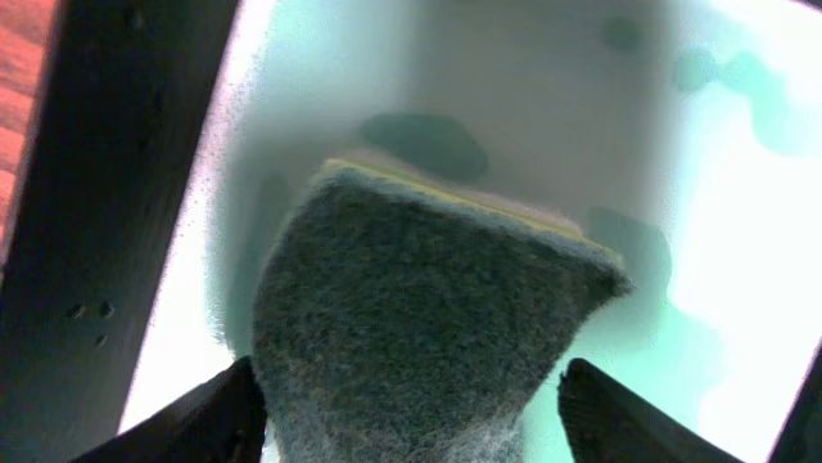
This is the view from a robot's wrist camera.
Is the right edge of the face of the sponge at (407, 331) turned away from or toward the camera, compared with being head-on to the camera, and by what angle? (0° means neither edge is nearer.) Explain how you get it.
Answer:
Normal (right, down, forward): (0.07, 0.06, -1.00)
Result: 4 deg away
